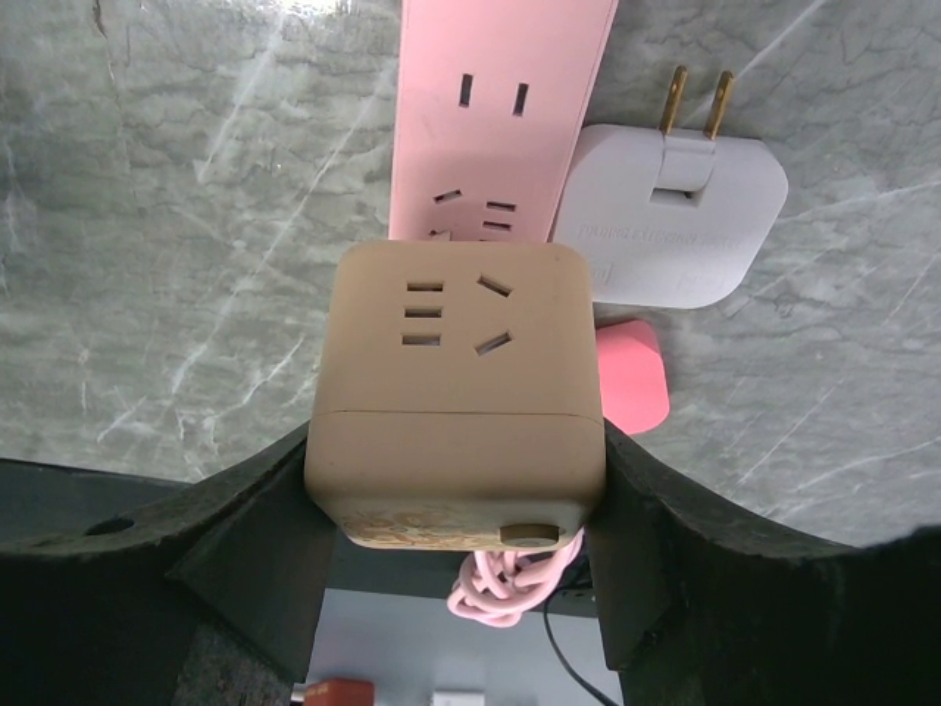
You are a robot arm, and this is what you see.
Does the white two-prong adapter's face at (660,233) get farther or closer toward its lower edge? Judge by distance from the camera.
Farther
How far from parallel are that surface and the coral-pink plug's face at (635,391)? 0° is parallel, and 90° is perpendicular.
1°
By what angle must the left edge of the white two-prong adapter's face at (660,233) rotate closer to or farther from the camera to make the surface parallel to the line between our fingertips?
Turn it farther from the camera by 1°
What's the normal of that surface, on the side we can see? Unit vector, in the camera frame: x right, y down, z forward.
x=0.00, y=0.73, z=-0.69
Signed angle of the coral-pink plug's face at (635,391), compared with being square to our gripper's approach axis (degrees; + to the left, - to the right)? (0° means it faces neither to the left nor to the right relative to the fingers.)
0
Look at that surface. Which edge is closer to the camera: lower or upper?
Upper
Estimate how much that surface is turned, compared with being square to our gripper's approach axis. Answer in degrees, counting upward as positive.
5
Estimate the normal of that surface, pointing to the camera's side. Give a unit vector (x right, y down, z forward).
x=-0.01, y=0.71, z=-0.70
